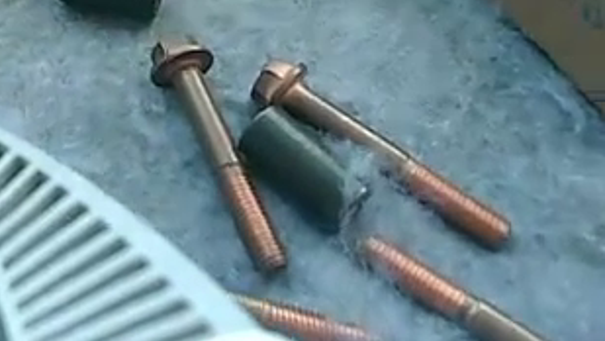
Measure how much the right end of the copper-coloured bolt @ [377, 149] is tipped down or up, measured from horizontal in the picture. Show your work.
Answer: Ends: right [508, 239]; left [261, 70]
Result: 34° down.
